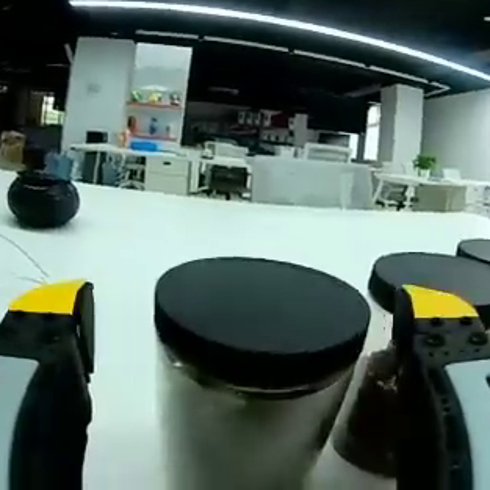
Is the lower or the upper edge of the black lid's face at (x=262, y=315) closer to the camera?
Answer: Lower.
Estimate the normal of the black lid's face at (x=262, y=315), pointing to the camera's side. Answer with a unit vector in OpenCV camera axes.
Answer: [0.04, -0.94, -0.35]
